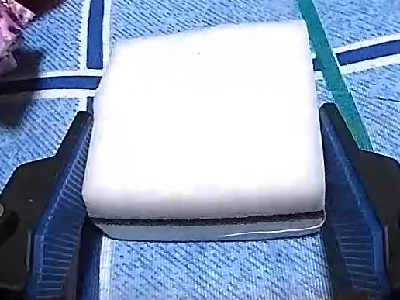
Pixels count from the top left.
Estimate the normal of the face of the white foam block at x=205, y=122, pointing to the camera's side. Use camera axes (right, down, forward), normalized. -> [-0.14, -0.51, -0.85]
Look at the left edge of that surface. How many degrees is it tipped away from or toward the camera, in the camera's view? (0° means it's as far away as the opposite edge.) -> away from the camera by 9°
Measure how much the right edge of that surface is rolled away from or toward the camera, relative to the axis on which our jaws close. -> toward the camera by 8°
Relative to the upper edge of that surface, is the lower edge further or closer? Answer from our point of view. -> closer
